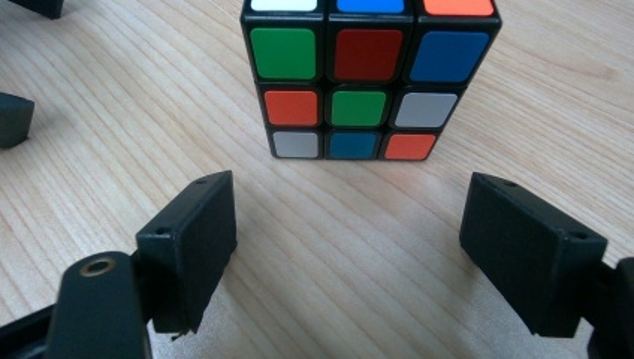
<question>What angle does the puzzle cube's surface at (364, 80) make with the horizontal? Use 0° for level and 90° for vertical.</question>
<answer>88°</answer>
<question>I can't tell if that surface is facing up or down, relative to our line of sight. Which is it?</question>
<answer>down</answer>
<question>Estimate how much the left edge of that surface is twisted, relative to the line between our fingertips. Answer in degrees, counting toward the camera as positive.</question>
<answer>-1</answer>
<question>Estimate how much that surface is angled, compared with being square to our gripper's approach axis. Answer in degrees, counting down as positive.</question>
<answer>42</answer>
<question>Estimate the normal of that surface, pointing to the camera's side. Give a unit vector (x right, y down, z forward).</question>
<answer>x=-0.02, y=0.86, z=-0.50</answer>
